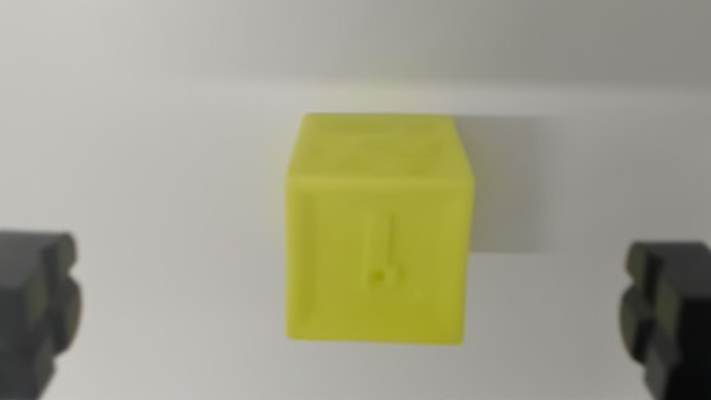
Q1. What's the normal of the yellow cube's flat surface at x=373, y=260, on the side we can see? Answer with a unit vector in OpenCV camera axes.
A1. (-0.03, 0.45, -0.89)

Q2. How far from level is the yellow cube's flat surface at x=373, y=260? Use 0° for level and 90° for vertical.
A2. 1°

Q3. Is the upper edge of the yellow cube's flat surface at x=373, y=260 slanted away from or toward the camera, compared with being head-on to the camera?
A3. toward the camera

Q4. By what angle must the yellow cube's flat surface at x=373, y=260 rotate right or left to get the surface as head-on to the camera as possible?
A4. turn it right by 1°

